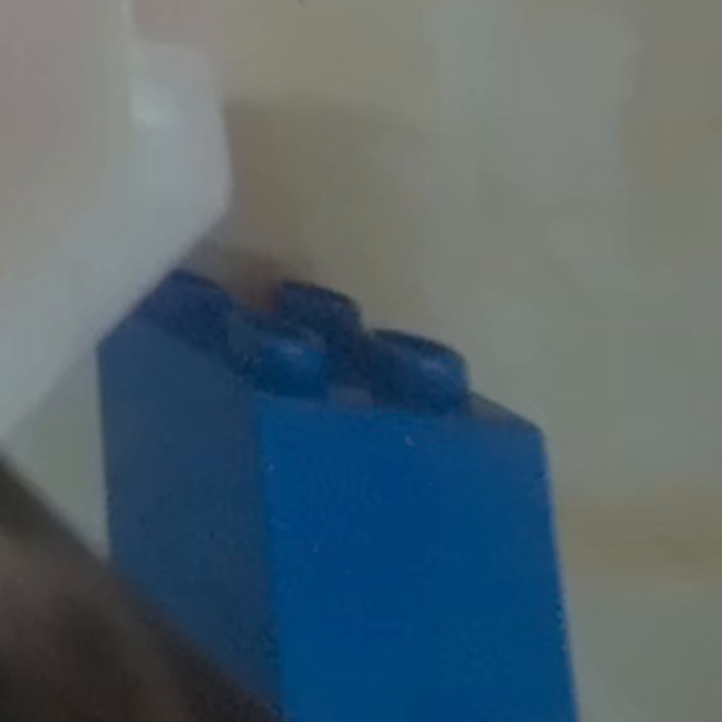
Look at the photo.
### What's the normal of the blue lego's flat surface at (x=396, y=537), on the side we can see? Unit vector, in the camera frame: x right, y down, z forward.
x=0.56, y=0.24, z=-0.79

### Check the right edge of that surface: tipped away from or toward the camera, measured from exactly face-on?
away from the camera

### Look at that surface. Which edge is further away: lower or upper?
the lower edge

